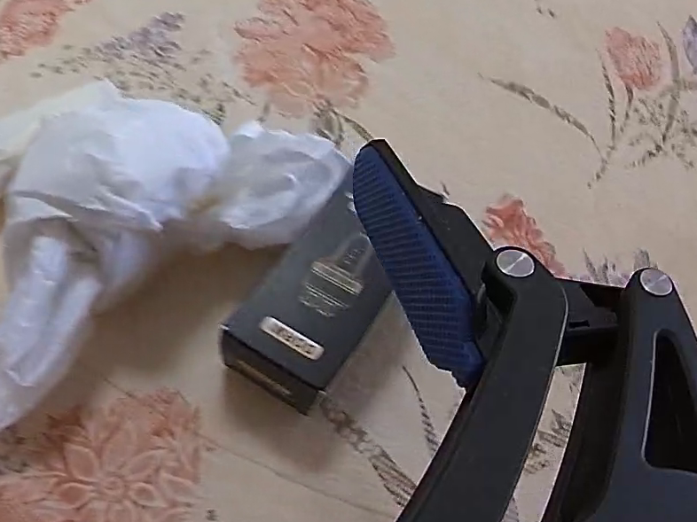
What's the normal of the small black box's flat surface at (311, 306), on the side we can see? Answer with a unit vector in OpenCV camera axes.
[0.13, -0.44, -0.89]
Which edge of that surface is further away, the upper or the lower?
upper
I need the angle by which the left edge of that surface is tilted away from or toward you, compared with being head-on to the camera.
toward by 5 deg
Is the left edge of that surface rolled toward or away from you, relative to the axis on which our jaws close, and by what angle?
away by 8 deg
